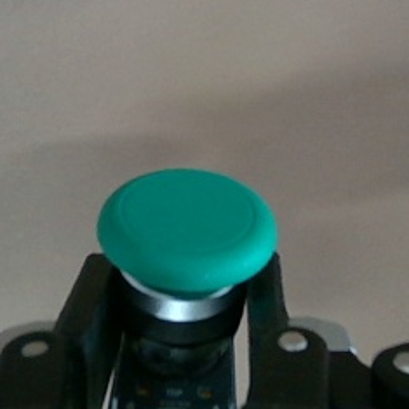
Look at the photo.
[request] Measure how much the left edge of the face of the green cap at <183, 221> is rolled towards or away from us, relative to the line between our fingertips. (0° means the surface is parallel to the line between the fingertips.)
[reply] Towards by 6°
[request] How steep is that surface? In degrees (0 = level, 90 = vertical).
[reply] 84°
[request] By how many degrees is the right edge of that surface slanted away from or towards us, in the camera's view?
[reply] Away by 4°
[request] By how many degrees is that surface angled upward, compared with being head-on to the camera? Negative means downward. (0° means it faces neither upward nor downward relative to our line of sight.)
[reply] 48
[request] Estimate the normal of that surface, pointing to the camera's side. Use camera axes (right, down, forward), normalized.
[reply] [0.06, -0.75, -0.65]
